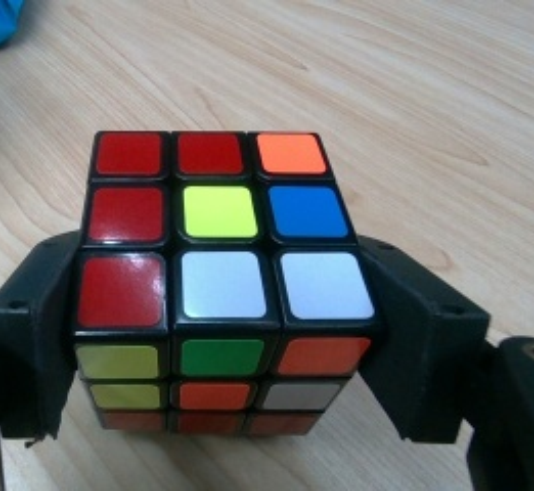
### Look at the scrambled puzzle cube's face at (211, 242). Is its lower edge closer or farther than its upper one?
closer

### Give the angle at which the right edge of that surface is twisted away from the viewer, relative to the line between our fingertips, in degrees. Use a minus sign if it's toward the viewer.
-1

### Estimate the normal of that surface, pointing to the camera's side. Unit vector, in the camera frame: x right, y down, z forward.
[0.16, -0.63, -0.76]

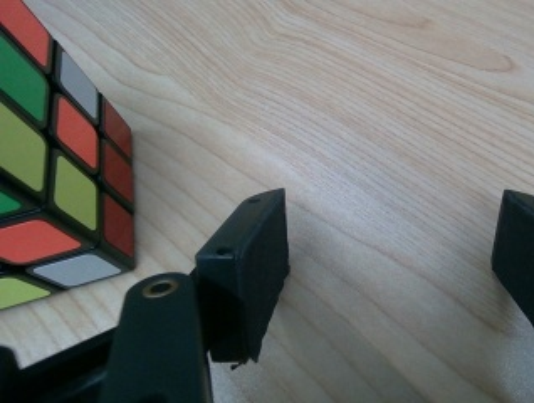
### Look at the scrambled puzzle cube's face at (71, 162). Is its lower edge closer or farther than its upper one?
closer

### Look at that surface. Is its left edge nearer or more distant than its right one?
nearer

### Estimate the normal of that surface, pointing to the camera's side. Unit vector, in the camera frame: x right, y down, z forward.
[0.96, -0.26, -0.08]

